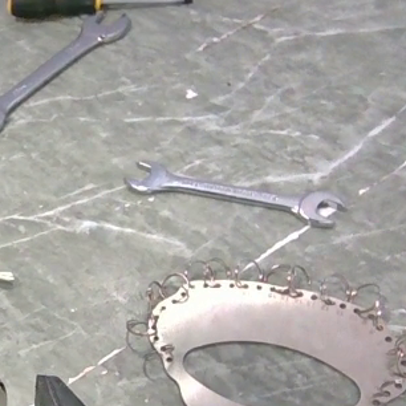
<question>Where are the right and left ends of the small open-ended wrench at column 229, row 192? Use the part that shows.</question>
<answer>column 344, row 213 and column 126, row 174</answer>
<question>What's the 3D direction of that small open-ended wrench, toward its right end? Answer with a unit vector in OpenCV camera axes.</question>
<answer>[0.97, 0.22, -0.09]</answer>
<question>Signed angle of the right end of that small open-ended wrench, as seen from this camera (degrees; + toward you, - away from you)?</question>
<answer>3</answer>
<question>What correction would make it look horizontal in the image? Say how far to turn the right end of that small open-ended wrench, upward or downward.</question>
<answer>Turn it upward by 10°</answer>
